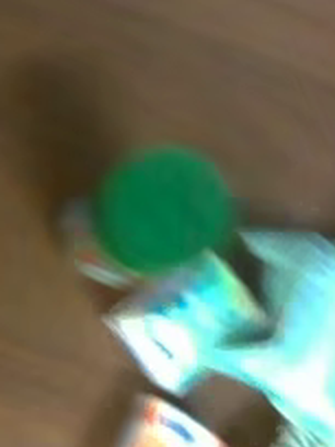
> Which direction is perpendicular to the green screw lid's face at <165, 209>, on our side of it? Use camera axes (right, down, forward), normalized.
[0.41, -0.17, -0.90]
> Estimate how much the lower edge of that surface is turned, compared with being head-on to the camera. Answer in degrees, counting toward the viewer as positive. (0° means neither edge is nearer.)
12
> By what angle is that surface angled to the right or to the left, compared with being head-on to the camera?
24 deg to the right
